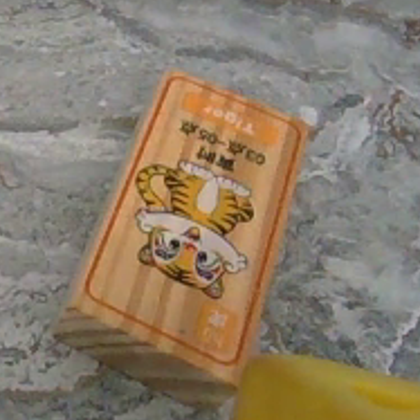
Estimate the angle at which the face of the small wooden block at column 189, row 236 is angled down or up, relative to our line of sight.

up by 30°

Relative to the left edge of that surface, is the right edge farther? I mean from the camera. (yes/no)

yes

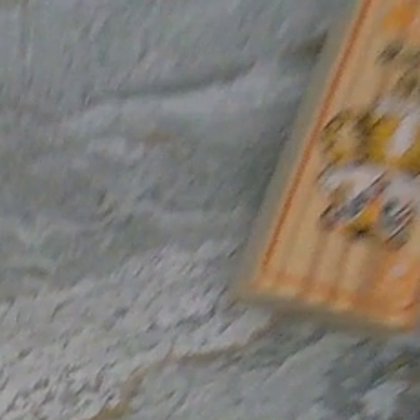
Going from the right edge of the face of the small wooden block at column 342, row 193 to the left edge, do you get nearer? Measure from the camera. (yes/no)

yes

